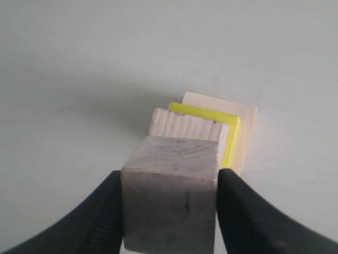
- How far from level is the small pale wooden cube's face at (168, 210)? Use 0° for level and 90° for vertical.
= 17 degrees
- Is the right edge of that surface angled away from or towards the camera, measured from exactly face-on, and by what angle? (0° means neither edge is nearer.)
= 14 degrees towards
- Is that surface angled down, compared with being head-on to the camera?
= yes
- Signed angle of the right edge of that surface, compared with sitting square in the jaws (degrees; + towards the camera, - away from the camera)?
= 13
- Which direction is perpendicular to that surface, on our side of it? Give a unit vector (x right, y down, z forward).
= x=-0.20, y=0.26, z=-0.94
